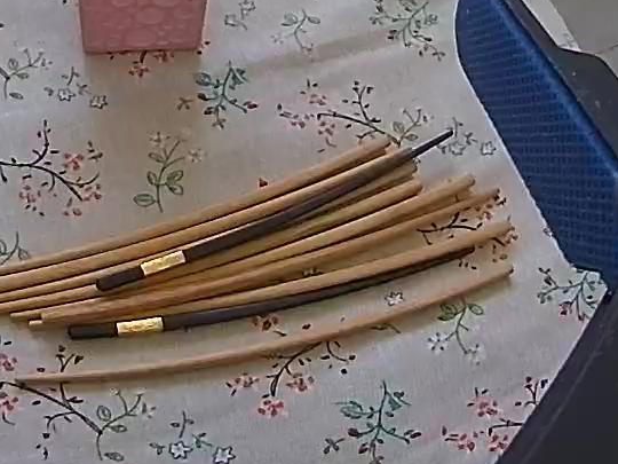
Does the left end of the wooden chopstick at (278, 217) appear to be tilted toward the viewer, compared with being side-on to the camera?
Yes
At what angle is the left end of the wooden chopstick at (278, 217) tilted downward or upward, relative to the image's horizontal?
Downward by 24°
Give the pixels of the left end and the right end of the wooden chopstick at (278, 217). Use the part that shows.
(96, 285) and (451, 128)
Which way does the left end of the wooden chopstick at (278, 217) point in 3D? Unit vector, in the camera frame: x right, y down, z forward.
x=-0.84, y=0.41, z=-0.36
